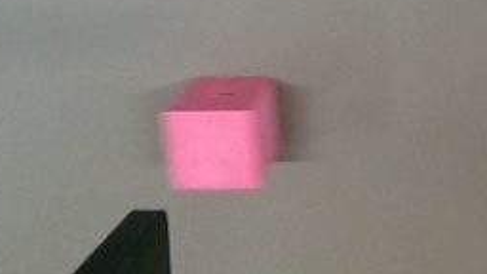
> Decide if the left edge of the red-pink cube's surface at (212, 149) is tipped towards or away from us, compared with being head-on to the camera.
Away
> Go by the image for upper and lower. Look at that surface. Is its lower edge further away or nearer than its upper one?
Further away
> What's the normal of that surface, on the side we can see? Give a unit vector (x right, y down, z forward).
(-0.27, 0.43, -0.86)
